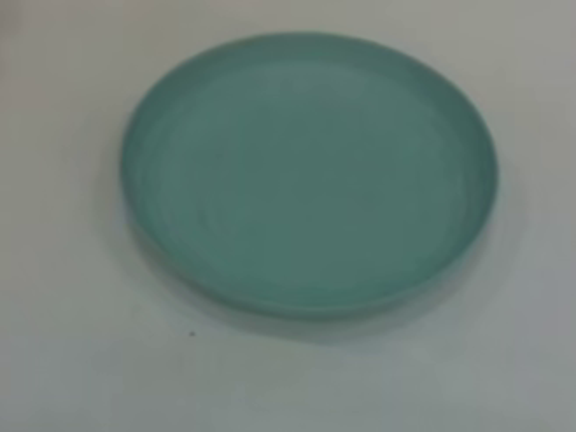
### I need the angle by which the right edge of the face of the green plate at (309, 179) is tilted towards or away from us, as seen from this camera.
6 degrees away

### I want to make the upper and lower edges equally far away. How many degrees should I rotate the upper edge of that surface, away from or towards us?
turn it 43 degrees towards us

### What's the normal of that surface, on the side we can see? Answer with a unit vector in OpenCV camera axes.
[0.07, -0.65, -0.76]

